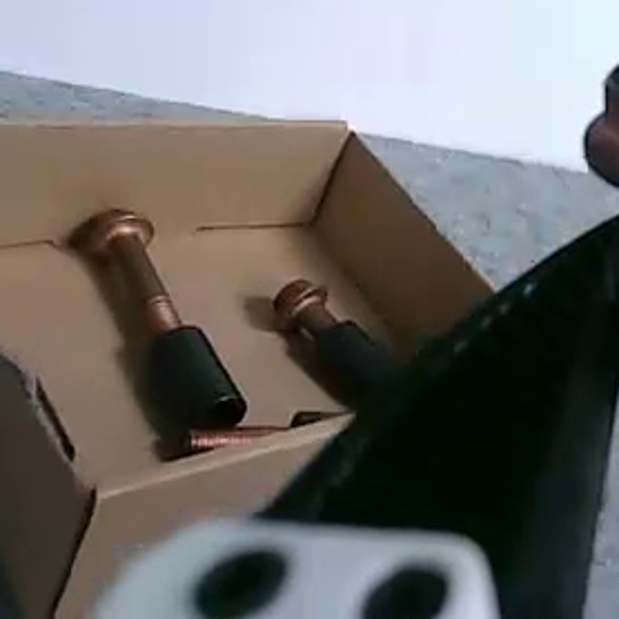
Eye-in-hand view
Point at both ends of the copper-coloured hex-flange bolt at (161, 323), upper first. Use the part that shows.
(109, 209) and (213, 436)
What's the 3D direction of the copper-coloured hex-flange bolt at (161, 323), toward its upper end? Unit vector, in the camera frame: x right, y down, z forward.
[-0.38, -0.62, 0.69]
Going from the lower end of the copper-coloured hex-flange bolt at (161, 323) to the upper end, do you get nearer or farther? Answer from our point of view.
farther
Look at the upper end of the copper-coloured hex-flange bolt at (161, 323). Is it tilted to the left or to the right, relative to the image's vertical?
to the left
